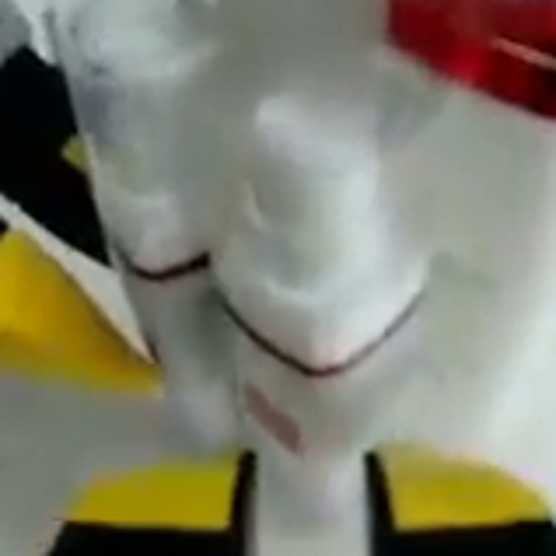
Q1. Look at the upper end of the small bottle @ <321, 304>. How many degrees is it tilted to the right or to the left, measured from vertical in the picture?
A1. to the left by 1 degree

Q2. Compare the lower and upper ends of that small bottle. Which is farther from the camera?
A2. the lower end

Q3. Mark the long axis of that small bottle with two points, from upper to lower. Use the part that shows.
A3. <318, 88> and <325, 519>

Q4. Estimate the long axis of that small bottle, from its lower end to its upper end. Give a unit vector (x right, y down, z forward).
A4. (-0.05, -0.71, -0.71)

